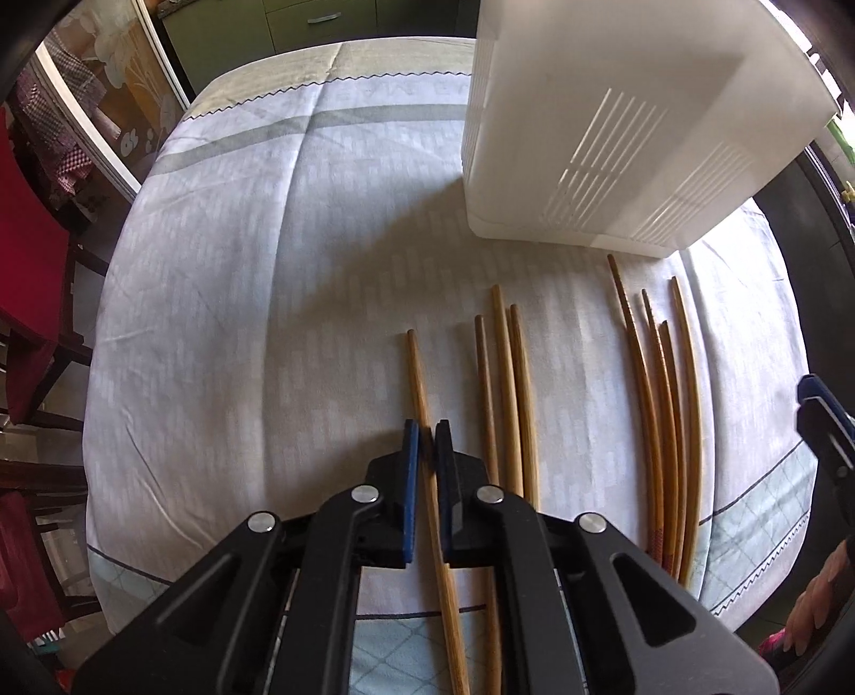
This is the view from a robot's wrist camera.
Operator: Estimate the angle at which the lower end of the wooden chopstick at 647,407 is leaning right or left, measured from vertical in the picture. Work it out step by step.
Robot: Ends: lower 654,564; upper 607,254
Result: 9° right
